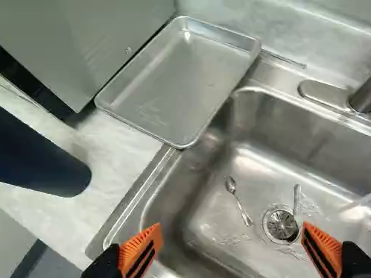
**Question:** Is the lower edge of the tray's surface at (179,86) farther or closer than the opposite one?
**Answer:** Closer

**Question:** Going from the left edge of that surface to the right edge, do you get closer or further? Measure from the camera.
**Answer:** Closer

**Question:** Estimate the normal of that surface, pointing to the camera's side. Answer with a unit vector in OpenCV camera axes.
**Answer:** (-0.21, -0.54, -0.82)

